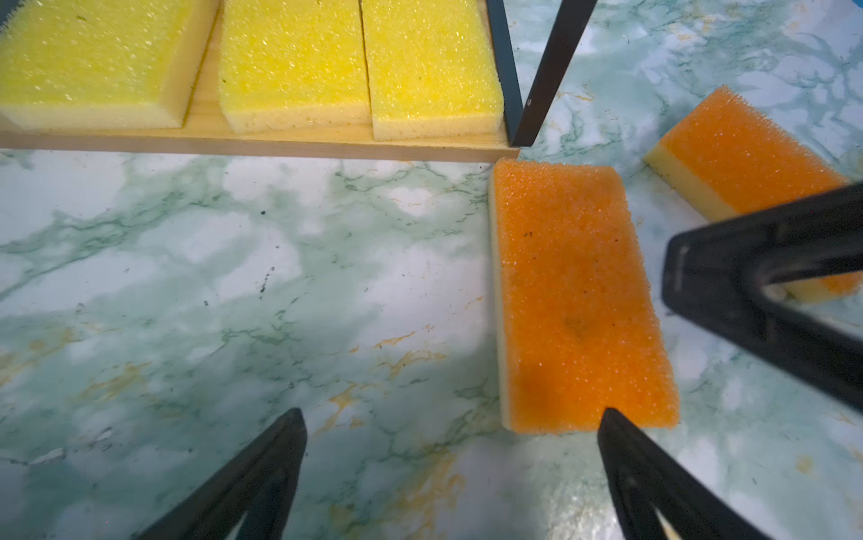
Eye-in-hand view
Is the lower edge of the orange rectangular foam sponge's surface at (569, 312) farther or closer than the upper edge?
Closer.
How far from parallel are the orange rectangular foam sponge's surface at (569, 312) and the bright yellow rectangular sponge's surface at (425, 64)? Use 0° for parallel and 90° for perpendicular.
0 degrees.
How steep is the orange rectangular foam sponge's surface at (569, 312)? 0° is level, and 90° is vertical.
1 degree.
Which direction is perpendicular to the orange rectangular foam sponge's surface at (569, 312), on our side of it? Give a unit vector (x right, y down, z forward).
(0.05, -0.32, -0.95)
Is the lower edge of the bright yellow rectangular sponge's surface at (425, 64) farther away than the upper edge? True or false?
False.
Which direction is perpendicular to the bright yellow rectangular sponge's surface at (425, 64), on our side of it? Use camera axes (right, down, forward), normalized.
(0.05, -0.32, -0.95)
